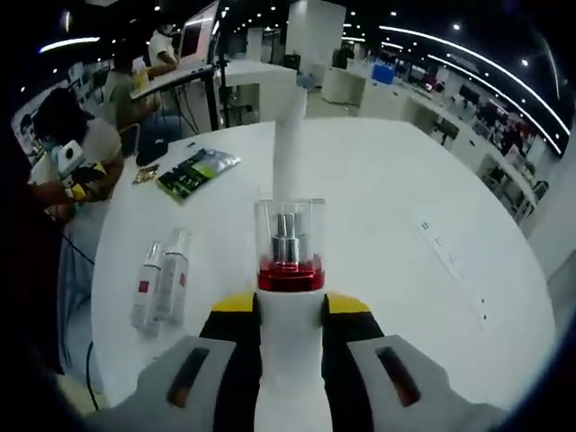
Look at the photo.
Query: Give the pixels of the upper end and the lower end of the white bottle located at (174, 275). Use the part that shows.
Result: (182, 228) and (170, 322)
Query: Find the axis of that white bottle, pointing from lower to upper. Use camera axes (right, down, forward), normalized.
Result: [-0.15, -0.75, 0.65]
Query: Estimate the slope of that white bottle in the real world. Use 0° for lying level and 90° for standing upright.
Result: 1°
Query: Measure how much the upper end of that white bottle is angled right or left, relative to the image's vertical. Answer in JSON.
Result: {"direction": "right", "degrees": 7}
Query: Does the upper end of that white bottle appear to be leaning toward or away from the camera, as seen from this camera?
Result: away
